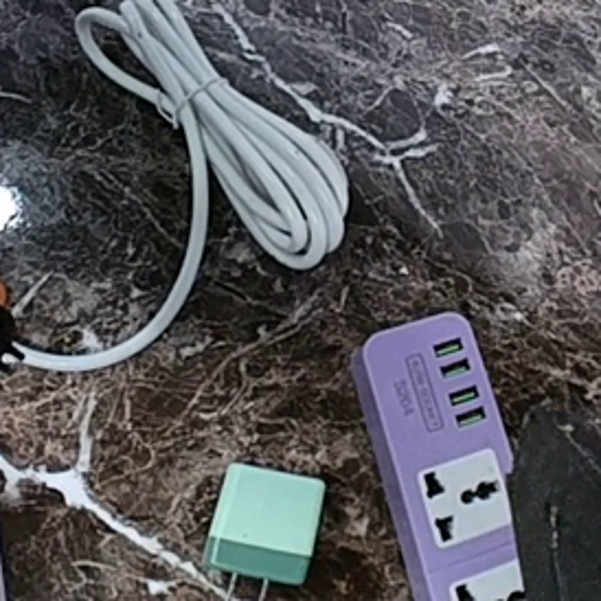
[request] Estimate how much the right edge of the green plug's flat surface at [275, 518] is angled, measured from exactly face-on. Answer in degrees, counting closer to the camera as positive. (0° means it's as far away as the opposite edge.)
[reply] -5
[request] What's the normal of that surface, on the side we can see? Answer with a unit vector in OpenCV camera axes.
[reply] (0.11, -0.34, -0.93)
